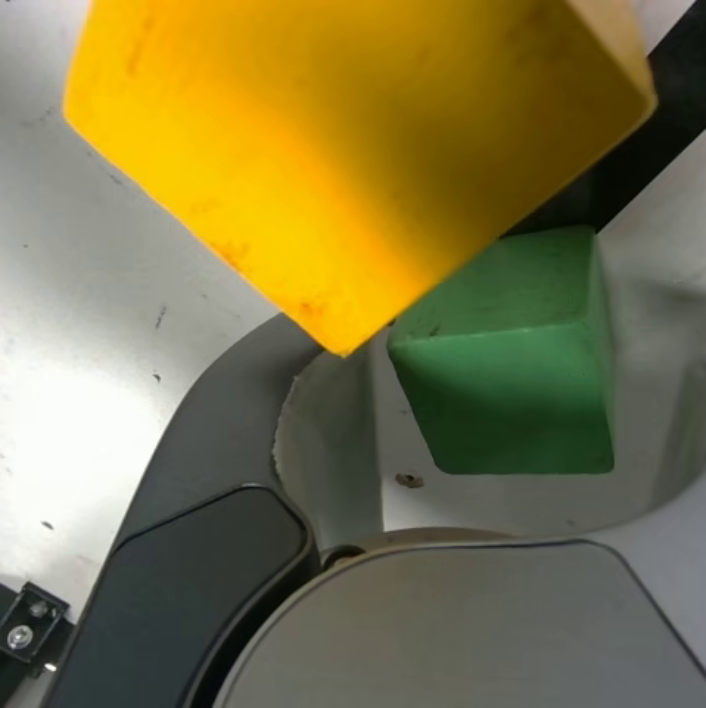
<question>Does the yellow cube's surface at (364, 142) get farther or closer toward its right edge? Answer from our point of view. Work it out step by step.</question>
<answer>Normal (right, down, forward): (-0.31, 0.61, -0.73)
Result: closer</answer>
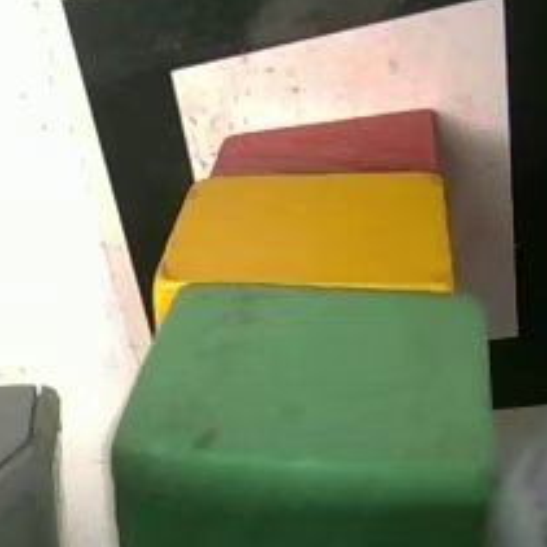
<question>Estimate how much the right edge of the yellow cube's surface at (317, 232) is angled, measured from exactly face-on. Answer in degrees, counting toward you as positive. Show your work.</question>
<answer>Normal (right, down, forward): (-0.04, -0.90, -0.44)
Result: 3</answer>
